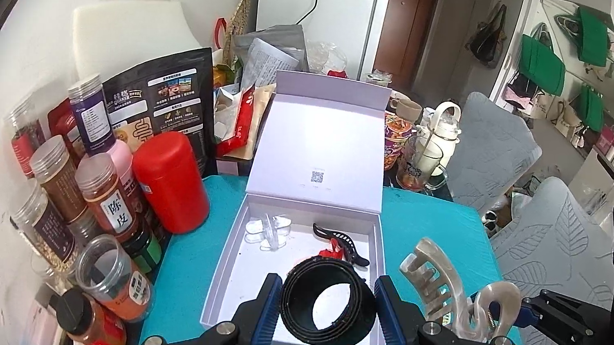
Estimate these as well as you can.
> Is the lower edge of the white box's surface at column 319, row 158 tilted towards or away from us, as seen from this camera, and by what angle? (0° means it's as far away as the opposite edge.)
towards us by 30°
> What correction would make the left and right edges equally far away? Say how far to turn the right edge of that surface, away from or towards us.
turn it towards us by 5°
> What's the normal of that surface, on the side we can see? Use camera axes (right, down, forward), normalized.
x=0.03, y=-0.45, z=-0.89
